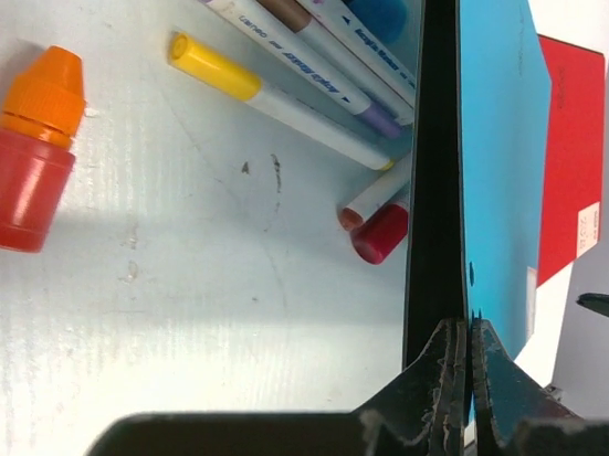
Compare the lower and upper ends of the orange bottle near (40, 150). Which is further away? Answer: the upper end
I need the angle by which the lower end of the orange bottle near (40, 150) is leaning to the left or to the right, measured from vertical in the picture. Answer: 11 degrees to the left
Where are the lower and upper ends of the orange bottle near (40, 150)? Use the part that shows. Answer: (21, 251) and (60, 48)
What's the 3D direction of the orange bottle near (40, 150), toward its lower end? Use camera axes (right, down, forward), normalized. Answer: (-0.14, 0.98, -0.14)
